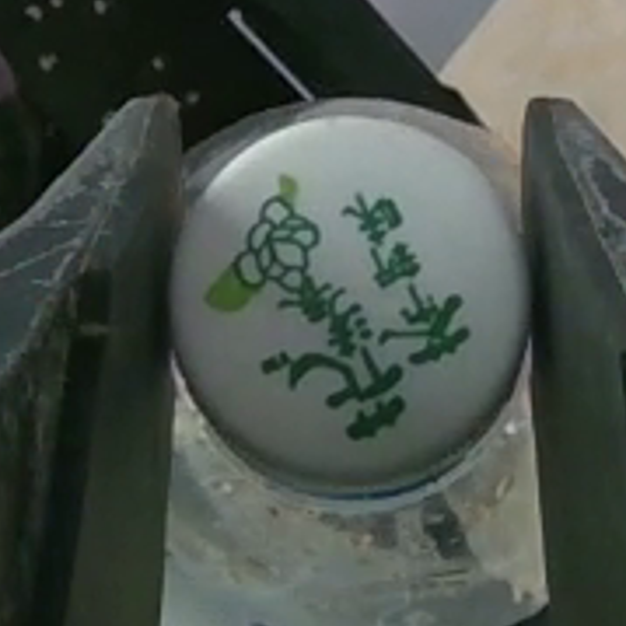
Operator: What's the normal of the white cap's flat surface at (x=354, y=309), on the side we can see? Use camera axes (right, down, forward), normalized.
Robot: [0.00, 0.04, -1.00]
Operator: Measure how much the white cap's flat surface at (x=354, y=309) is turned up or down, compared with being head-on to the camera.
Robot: 2° down
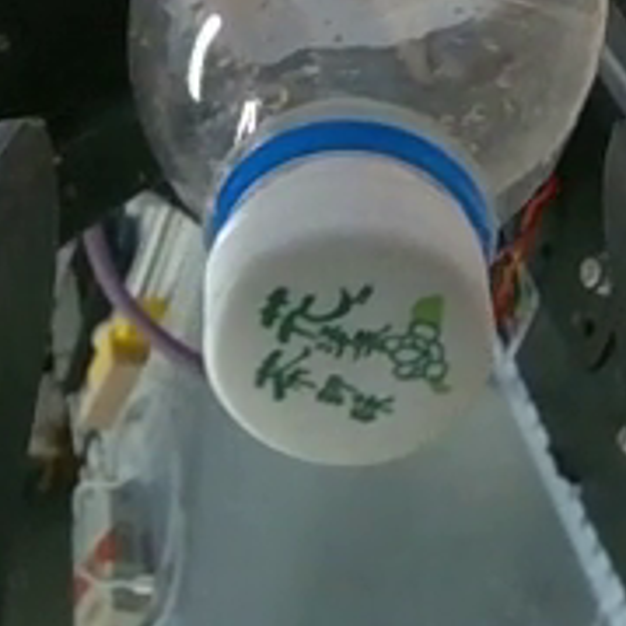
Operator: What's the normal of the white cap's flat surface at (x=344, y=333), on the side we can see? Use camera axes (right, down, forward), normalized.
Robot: [-0.02, 0.54, -0.84]
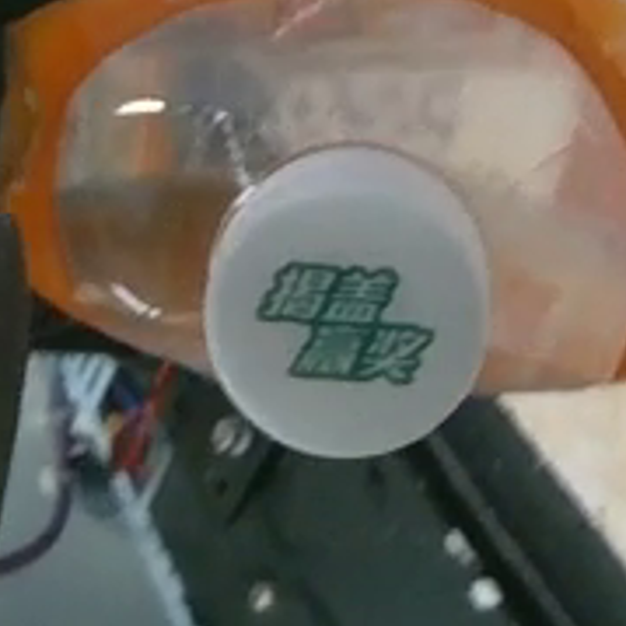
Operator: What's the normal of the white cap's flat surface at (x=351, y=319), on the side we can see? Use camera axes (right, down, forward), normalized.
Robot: [-0.04, 0.28, -0.96]
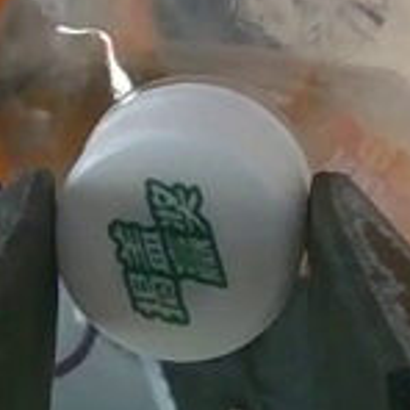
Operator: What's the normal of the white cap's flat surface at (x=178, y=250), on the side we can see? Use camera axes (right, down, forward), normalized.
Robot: [-0.13, 0.31, -0.94]
